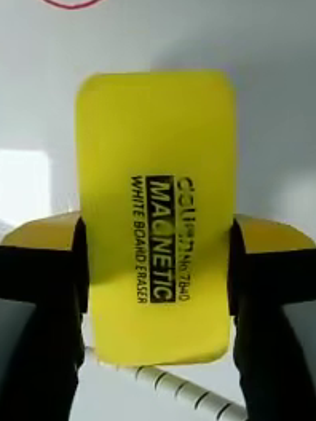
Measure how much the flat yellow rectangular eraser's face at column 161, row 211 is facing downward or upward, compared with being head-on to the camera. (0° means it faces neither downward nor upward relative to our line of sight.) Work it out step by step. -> Normal (right, down, forward): [0.01, 0.26, -0.97]
Result: down by 15 degrees
